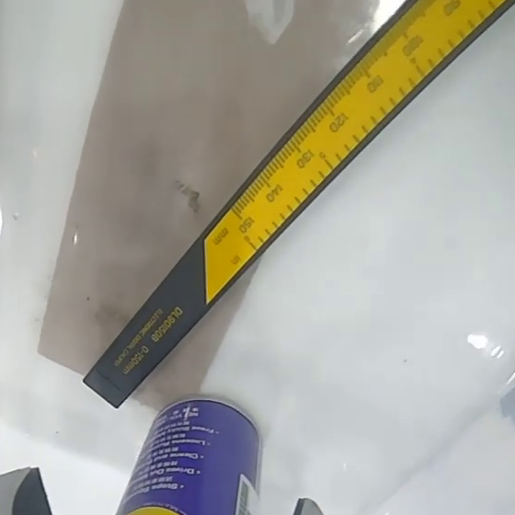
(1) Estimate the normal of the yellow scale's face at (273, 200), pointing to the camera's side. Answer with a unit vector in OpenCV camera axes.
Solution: [-0.10, 0.15, -0.98]
